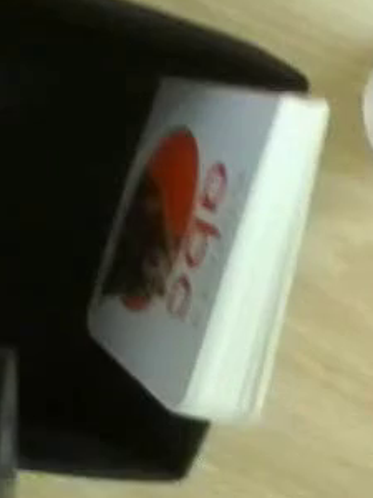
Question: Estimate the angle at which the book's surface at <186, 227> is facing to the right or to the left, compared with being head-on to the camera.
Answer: left by 68 degrees

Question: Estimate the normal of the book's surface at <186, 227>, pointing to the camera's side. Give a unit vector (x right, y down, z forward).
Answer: x=-0.90, y=-0.24, z=-0.36

